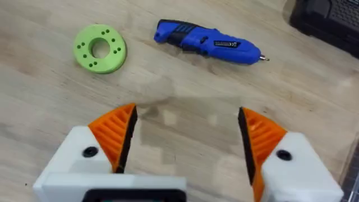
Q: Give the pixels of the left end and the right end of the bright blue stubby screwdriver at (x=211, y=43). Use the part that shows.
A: (x=156, y=26) and (x=268, y=60)
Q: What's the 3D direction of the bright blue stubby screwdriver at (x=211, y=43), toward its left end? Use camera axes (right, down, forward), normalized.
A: x=-0.96, y=-0.27, z=-0.06
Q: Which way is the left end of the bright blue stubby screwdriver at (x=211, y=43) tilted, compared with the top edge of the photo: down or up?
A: up
